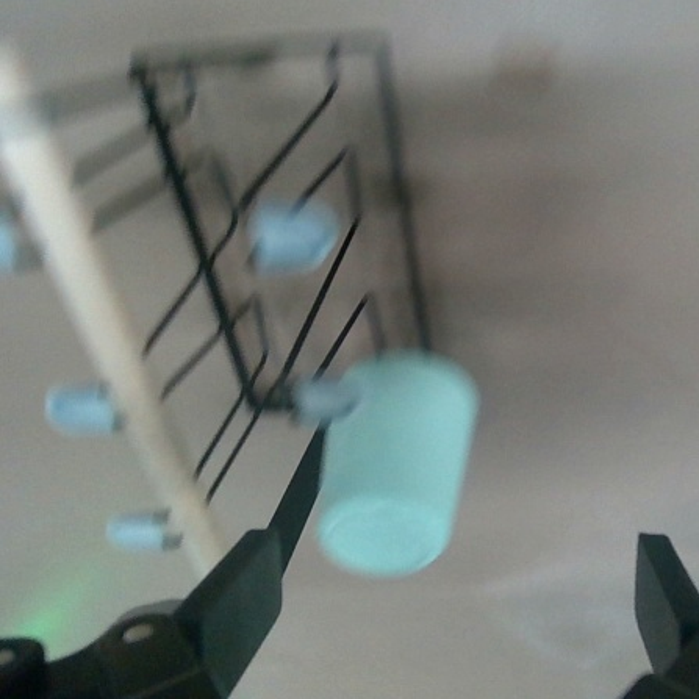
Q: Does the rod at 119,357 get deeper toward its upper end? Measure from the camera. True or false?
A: false
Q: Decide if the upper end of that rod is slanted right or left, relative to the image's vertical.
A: left
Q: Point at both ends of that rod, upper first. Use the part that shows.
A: 8,118 and 216,567
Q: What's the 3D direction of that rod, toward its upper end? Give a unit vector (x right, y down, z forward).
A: (-0.21, -0.86, -0.46)
